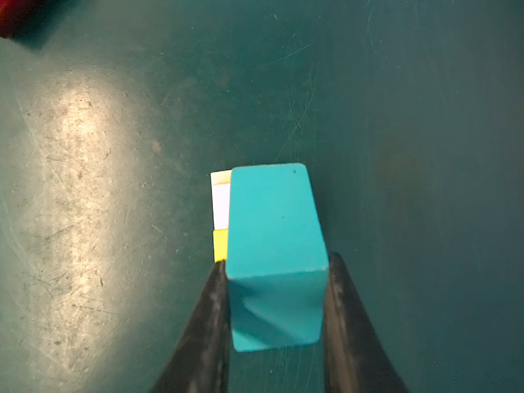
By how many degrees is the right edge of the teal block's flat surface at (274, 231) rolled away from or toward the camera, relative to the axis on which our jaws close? 6° toward
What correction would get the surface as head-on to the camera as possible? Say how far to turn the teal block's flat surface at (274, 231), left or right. turn it 6° right
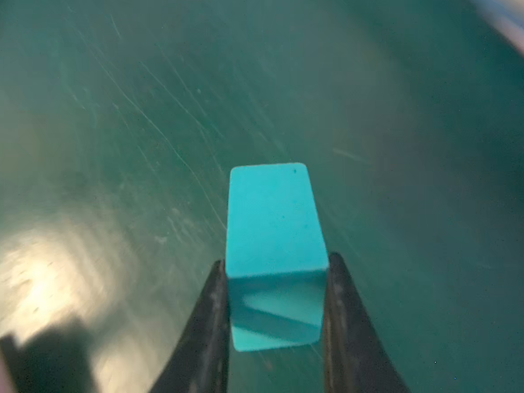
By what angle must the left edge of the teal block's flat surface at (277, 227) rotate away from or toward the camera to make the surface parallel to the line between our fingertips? turn it 4° toward the camera
